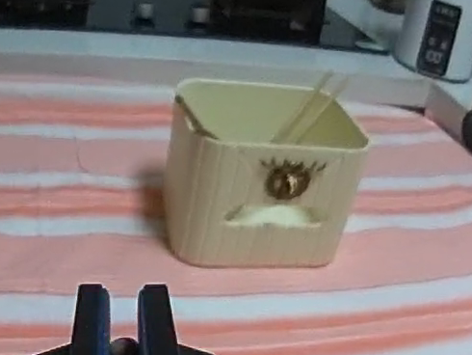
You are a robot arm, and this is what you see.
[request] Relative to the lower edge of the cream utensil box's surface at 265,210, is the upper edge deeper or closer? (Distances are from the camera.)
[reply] Closer.
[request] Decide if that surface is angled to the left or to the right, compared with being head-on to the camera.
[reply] Right.
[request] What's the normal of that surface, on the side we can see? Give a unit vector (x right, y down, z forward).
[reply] x=0.22, y=0.53, z=-0.82
